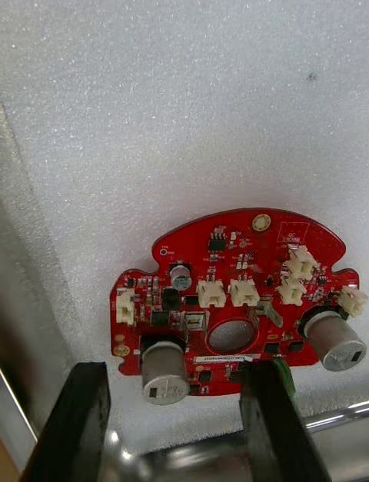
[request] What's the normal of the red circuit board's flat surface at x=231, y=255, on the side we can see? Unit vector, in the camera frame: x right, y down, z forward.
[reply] (0.16, 0.50, -0.85)
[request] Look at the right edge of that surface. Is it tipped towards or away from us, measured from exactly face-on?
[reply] Away
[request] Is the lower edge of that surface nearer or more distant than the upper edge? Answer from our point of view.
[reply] More distant
